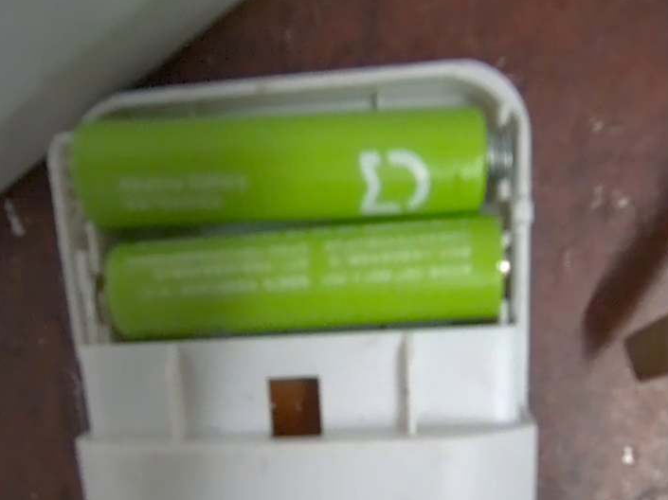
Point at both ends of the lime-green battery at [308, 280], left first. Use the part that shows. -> [105, 303] and [508, 258]
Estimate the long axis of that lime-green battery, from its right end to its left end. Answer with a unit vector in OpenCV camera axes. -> x=-0.99, y=0.10, z=0.06
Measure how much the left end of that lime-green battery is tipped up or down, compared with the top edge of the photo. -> 6° down
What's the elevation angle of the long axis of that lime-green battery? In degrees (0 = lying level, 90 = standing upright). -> 3°
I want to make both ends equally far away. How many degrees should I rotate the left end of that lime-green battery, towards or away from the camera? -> turn it 6° towards the camera
